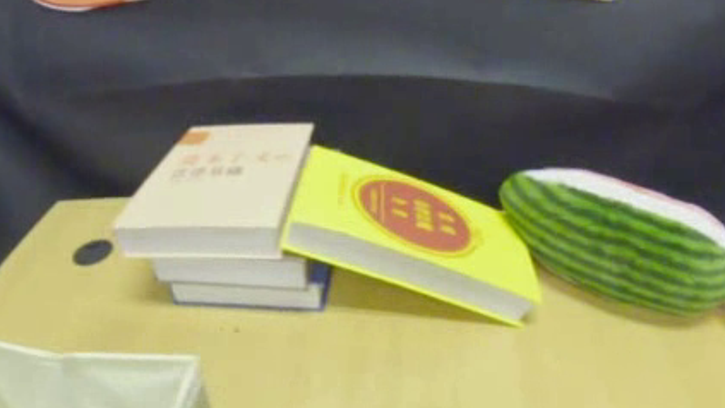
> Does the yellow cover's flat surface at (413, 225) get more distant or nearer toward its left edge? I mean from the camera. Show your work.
Normal (right, down, forward): (0.36, -0.79, -0.49)
Result: nearer
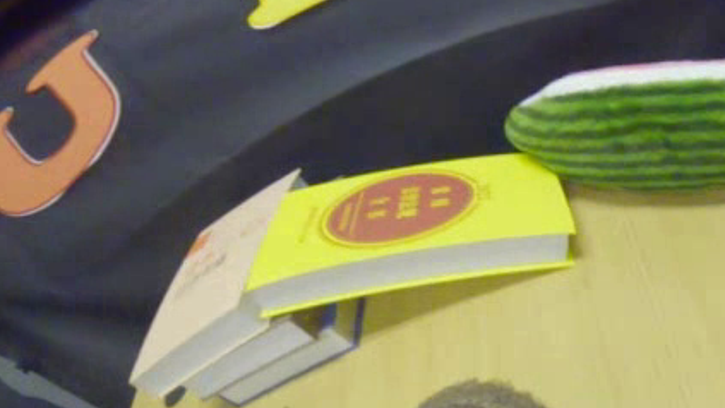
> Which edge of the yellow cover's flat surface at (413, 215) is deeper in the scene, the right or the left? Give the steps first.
Normal (right, down, forward): (-0.23, -0.85, -0.48)
Result: the left edge
